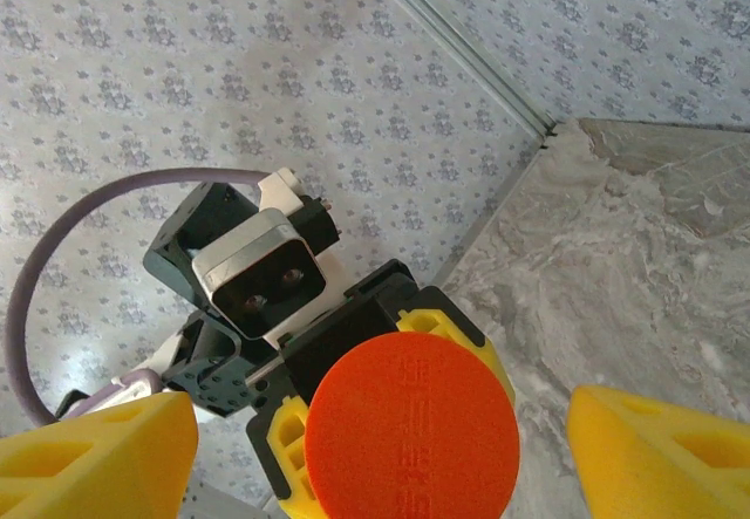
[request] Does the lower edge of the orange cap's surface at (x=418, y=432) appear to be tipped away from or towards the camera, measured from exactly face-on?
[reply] Towards.
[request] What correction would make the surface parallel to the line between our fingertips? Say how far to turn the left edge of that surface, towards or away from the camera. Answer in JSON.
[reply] {"turn": "towards", "degrees": 1}
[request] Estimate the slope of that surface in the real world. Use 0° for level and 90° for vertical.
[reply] 51°.
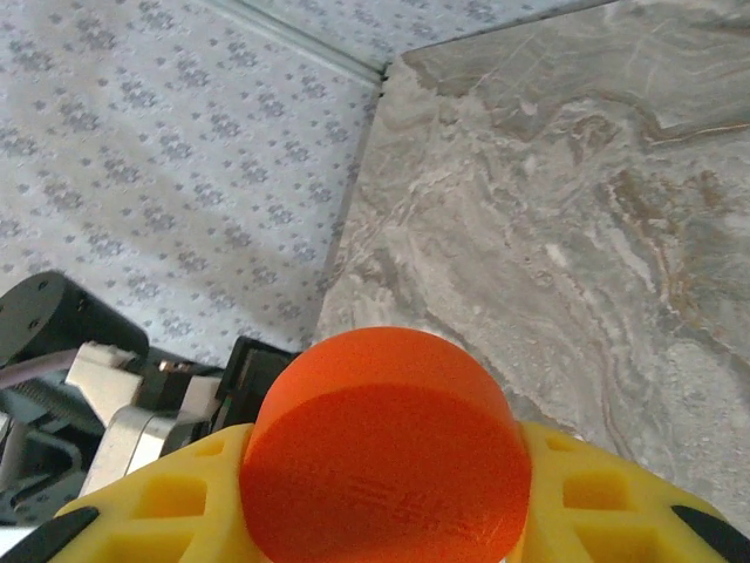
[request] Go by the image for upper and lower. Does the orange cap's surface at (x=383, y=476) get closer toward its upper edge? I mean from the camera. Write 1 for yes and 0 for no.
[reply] 1
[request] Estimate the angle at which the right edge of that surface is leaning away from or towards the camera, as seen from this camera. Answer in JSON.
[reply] {"direction": "away", "degrees": 1}
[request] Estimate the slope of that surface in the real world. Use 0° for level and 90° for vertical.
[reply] 62°.
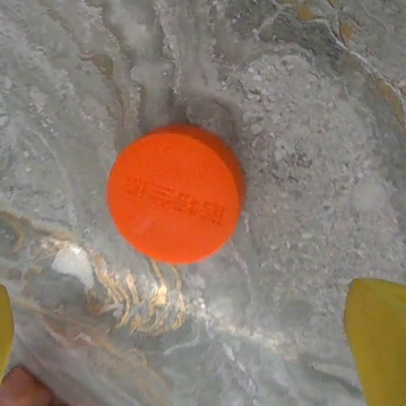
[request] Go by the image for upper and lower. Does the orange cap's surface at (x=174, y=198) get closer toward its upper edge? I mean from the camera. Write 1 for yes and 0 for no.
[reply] 1
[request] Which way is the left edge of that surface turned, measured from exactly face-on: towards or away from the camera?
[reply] Away.
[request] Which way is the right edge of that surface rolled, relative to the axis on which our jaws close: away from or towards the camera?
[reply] Towards.
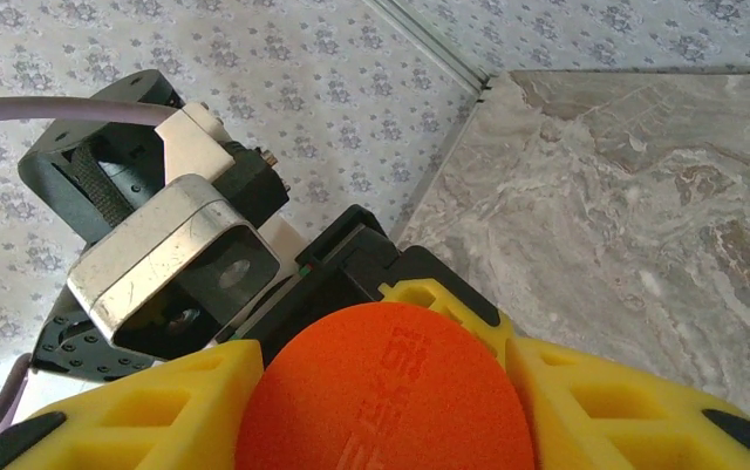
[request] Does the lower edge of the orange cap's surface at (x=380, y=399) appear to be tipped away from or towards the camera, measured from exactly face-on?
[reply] Towards.
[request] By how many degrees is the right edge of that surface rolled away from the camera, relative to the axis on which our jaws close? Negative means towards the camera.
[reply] -2
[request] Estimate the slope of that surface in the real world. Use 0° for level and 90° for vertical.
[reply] 46°.
